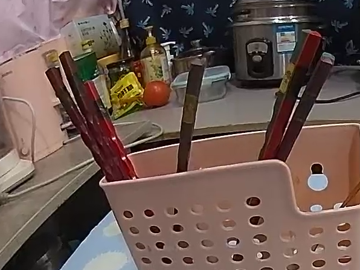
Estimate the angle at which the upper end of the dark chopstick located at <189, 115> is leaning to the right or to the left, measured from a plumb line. to the right by 17 deg
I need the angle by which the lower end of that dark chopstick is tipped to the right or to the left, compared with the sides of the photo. to the left by 9 deg
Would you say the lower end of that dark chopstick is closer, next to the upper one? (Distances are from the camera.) no
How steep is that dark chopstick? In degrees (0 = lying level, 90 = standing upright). 59 deg
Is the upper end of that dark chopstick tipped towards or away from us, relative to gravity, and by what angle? towards us by 27 deg
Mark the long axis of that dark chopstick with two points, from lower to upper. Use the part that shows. <181, 172> and <199, 59>
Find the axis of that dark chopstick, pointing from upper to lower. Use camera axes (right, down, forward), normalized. (-0.07, 0.75, 0.65)
